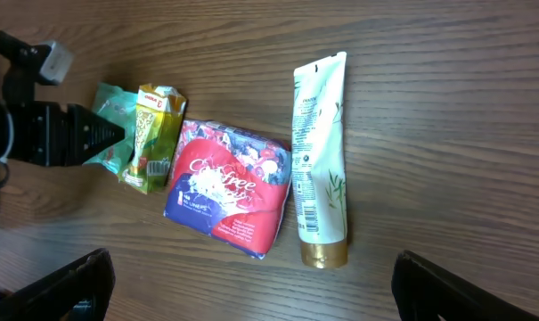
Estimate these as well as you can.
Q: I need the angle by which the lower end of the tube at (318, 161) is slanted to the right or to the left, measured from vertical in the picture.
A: 3° right
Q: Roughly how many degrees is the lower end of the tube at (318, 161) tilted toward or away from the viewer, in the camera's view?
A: 2° toward
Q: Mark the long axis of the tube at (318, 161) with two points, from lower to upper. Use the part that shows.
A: (323, 268) and (313, 55)
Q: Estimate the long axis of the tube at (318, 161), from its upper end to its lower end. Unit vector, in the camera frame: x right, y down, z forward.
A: [0.04, 1.00, -0.04]
